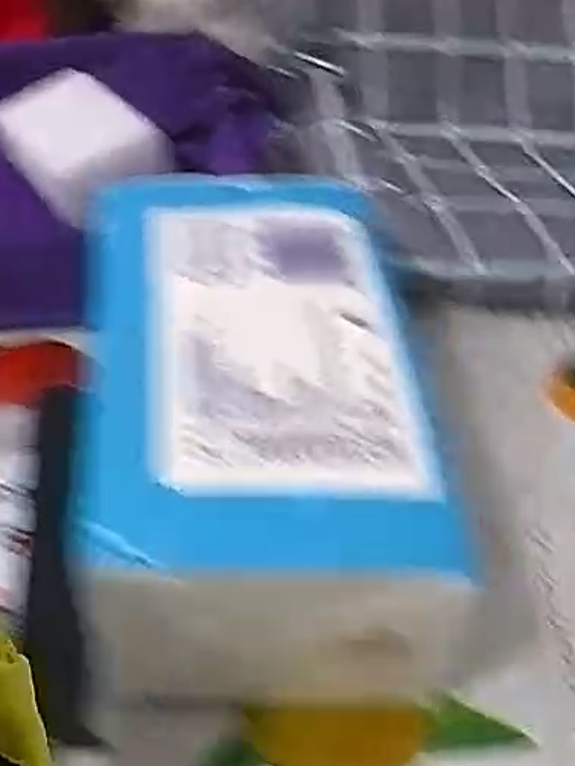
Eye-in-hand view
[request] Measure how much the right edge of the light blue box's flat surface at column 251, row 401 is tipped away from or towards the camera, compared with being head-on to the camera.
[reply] 4 degrees away.
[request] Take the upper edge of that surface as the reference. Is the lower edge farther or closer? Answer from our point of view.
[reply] Closer.
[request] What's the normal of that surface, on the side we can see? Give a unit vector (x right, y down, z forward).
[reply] [0.07, -0.74, -0.67]
